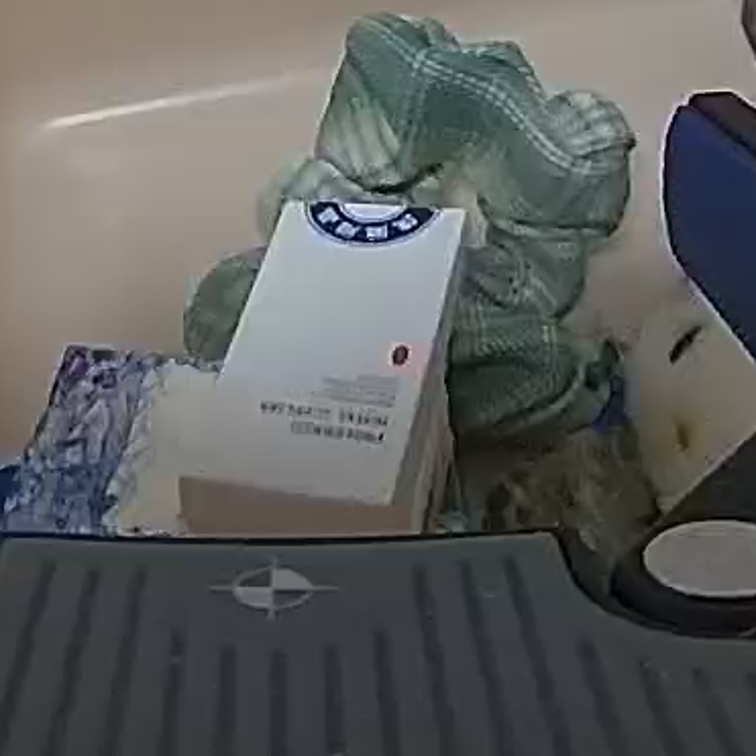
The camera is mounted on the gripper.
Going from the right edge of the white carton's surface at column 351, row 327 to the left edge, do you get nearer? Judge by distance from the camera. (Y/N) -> N
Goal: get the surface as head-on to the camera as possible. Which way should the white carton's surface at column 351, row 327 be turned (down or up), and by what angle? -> Turn it down by 37°.
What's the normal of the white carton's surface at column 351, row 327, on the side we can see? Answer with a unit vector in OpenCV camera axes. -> x=-0.10, y=-0.56, z=-0.82
